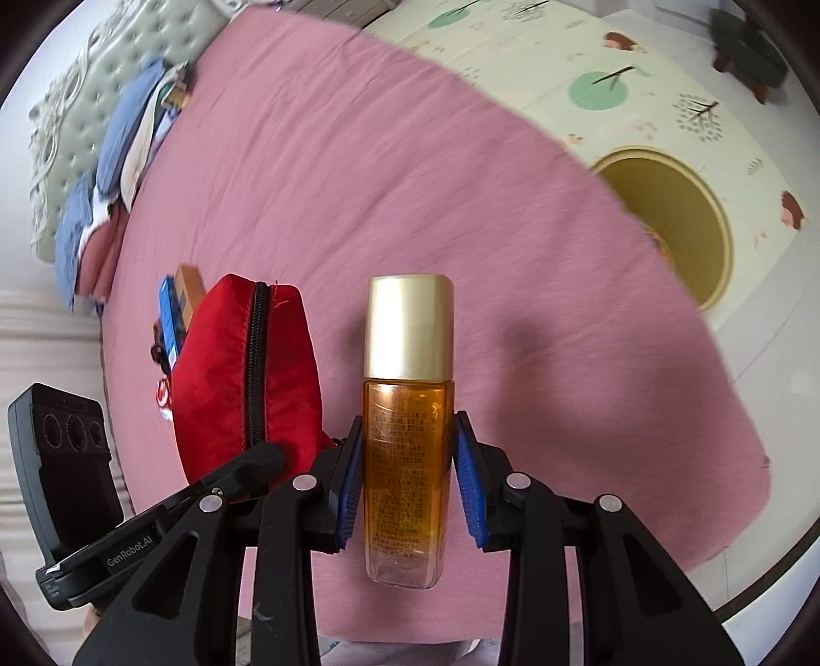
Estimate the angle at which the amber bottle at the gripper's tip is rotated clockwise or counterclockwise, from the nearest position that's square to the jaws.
0°
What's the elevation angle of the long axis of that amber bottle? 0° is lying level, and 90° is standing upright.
0°
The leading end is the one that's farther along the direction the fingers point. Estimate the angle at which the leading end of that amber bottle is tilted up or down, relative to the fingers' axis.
73° up
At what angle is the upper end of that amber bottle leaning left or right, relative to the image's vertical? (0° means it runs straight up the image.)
1° right
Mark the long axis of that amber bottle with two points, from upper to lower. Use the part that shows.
<408, 273> and <405, 589>
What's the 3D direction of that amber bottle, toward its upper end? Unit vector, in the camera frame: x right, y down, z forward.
(0.01, -1.00, 0.08)
